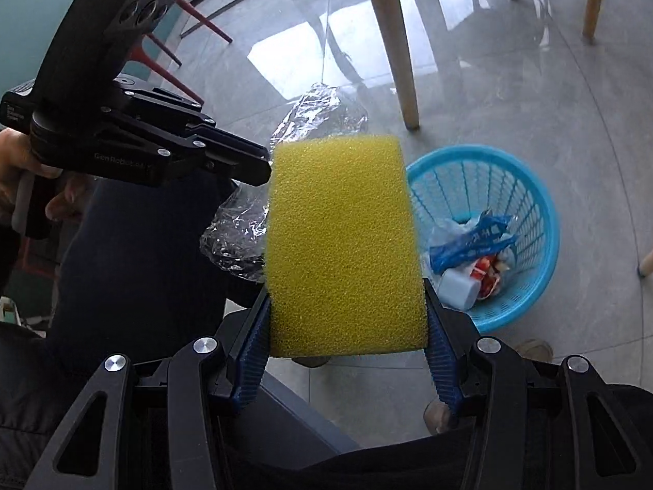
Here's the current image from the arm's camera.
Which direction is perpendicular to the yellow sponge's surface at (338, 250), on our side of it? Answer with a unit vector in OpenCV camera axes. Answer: x=-0.15, y=-0.30, z=-0.94
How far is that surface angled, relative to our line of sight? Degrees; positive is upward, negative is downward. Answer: 17
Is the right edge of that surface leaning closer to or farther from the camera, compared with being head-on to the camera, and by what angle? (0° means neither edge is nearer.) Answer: Closer by 7°
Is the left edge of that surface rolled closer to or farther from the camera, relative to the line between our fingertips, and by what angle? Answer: Farther by 5°
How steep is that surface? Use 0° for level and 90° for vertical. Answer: 20°
